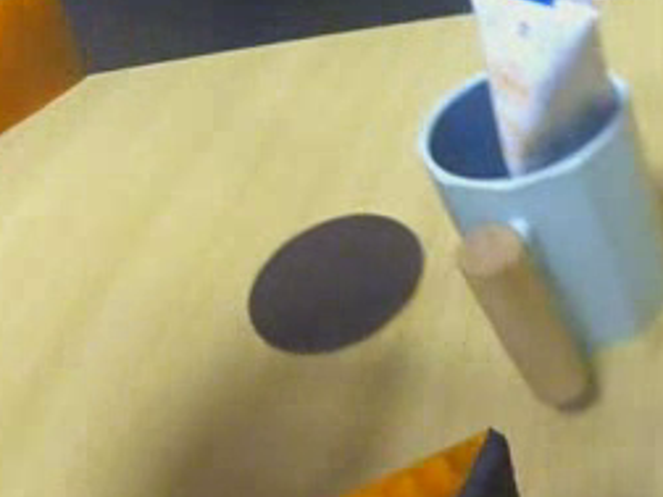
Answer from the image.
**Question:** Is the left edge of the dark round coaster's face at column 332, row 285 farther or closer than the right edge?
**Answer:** Farther.

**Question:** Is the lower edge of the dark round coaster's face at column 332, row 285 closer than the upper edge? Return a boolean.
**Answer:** True

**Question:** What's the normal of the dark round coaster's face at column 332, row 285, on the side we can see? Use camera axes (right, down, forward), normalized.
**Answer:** (-0.44, -0.64, -0.63)

